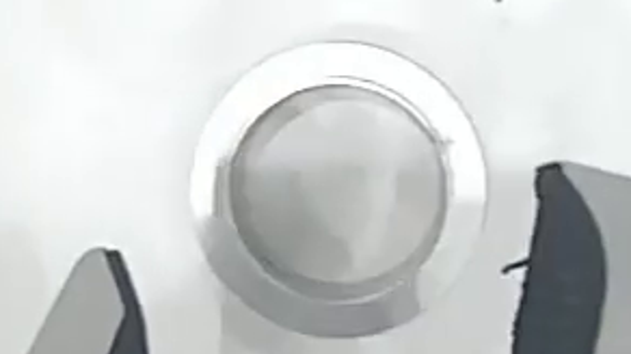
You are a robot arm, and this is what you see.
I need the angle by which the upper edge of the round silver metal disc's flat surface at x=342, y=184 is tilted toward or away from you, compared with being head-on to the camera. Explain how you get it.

Normal (right, down, forward): [-0.11, 0.10, -0.99]
Result: Toward by 6 degrees

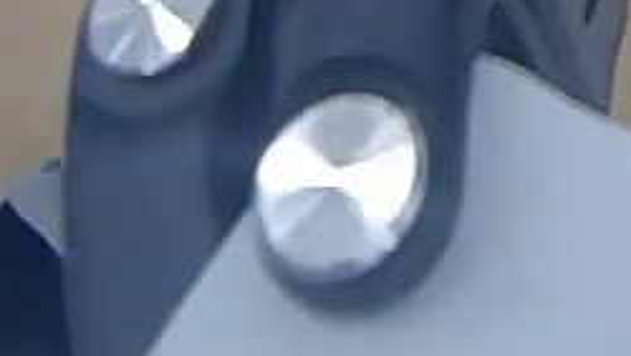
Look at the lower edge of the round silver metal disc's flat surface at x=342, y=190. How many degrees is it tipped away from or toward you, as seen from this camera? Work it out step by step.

Normal (right, down, forward): [-0.27, -0.37, -0.89]
Result: Toward by 22 degrees

